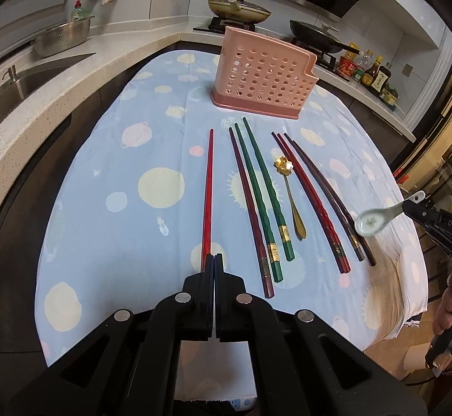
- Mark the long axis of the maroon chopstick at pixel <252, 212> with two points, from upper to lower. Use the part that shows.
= <229, 127> and <270, 298>
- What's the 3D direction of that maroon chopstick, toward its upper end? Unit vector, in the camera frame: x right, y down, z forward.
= x=-0.15, y=-0.85, z=0.50
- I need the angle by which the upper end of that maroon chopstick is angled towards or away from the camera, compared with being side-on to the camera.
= 34° away
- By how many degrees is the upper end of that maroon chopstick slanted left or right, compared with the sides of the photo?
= 14° left
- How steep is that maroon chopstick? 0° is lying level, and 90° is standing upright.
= 1°
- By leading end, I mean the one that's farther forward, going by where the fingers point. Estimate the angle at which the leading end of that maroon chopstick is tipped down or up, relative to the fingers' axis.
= 44° up
